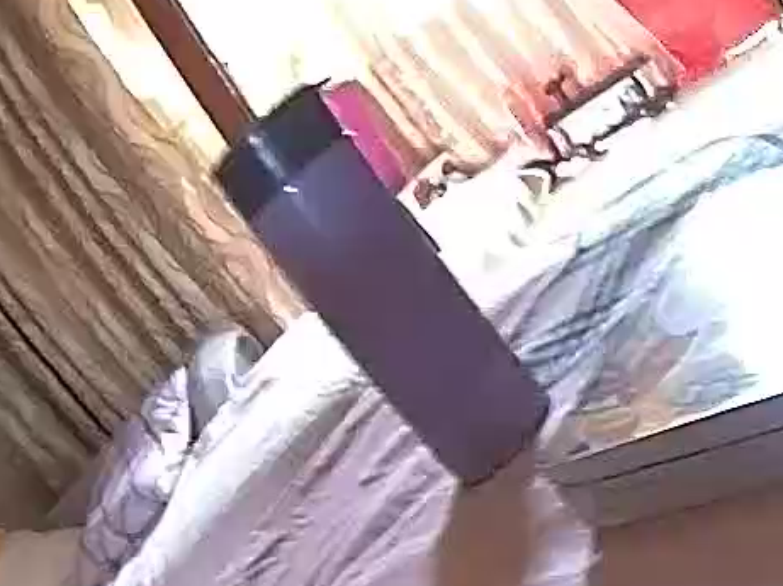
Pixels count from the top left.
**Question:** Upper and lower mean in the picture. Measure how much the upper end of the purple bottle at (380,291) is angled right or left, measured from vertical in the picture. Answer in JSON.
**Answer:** {"direction": "left", "degrees": 39}

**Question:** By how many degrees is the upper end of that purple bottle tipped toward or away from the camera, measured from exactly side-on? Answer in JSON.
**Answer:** {"direction": "toward", "degrees": 6}

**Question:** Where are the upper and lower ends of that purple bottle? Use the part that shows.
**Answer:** (254,122) and (519,454)

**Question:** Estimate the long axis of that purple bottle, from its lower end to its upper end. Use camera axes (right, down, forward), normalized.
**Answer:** [-0.66, -0.75, -0.11]

